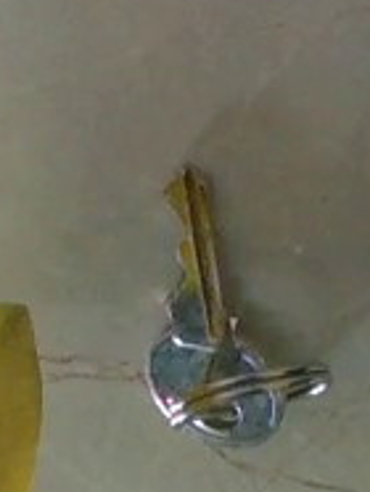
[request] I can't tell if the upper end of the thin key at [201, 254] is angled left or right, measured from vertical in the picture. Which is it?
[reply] left
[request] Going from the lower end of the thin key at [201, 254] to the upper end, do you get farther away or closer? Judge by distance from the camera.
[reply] closer
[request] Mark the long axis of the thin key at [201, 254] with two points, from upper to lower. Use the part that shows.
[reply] [183, 167] and [219, 344]
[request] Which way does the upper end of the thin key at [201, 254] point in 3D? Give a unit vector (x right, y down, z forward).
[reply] x=-0.17, y=-0.78, z=-0.61
